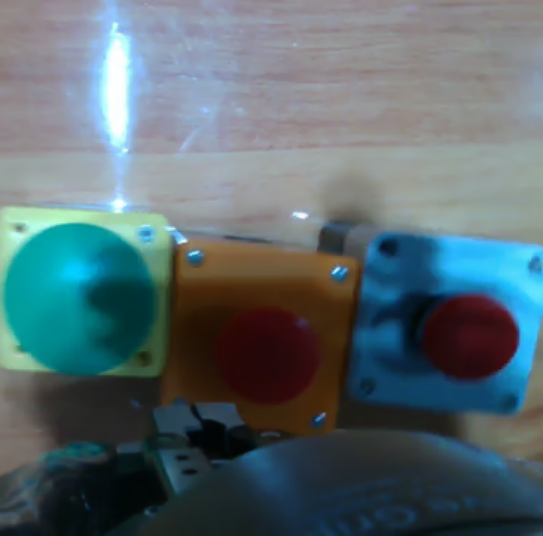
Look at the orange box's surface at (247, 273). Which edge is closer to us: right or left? The left edge.
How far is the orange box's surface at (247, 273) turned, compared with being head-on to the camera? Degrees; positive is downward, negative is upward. 7
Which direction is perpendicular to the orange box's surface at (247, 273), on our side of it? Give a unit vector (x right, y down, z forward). x=0.19, y=0.12, z=-0.98
